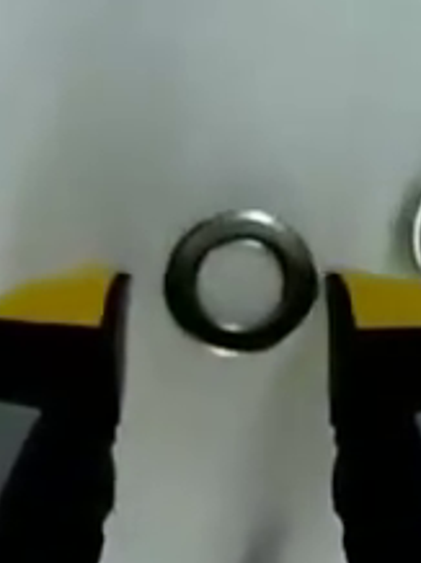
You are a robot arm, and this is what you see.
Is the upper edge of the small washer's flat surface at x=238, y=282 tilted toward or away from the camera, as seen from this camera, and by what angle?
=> 8 degrees toward the camera.
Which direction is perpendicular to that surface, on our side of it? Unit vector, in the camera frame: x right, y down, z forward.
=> (-0.02, 0.14, -0.99)
